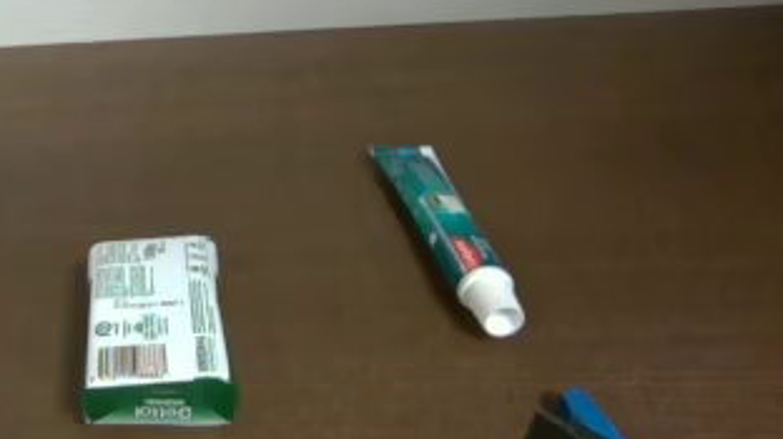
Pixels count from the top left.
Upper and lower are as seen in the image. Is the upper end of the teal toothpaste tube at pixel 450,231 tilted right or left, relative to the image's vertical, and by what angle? Left by 31°
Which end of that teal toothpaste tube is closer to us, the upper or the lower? The lower end
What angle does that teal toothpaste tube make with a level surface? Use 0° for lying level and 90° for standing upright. 2°
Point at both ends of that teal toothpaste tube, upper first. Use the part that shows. 392,135 and 512,333
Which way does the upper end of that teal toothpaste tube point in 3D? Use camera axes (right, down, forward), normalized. (-0.26, -0.55, 0.79)
